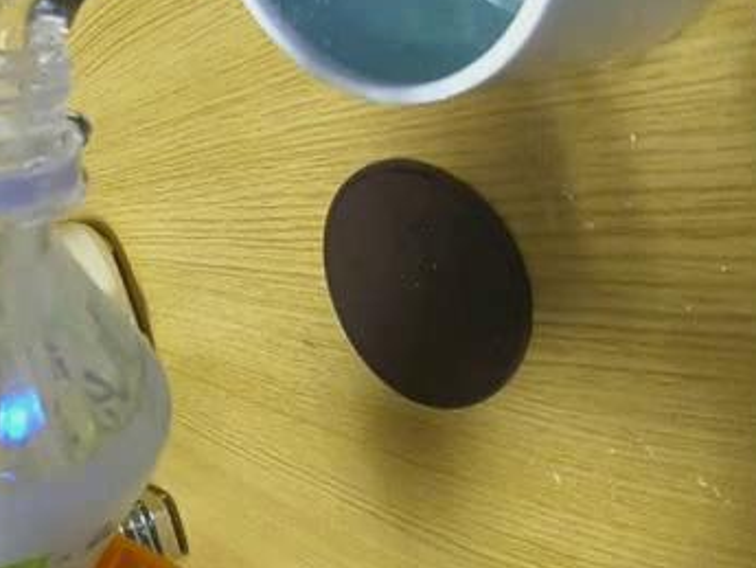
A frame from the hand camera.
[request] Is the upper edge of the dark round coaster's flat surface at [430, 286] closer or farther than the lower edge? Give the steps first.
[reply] Normal (right, down, forward): (-0.63, 0.27, -0.72)
Result: closer
